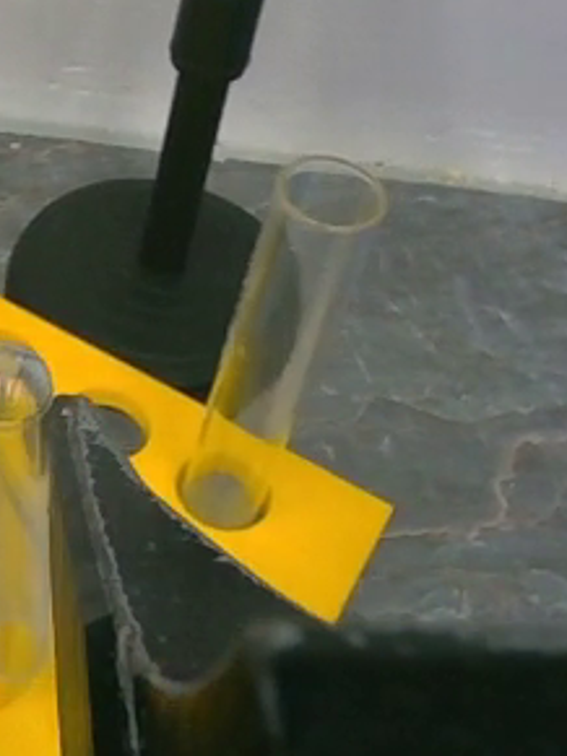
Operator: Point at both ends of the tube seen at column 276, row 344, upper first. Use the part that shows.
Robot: column 345, row 161 and column 207, row 524
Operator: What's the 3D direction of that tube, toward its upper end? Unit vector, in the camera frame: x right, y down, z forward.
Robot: (0.24, -0.60, -0.77)
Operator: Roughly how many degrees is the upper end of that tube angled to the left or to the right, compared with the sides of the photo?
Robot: Right by 21 degrees.
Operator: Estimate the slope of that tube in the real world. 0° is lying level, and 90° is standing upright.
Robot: 87 degrees.
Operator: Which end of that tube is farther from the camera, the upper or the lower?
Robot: Lower.
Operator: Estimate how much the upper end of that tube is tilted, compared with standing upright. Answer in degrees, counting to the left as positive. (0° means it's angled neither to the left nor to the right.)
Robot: 0
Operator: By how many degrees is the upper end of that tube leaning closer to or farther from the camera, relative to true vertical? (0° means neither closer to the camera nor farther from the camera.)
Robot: Closer by 3 degrees.
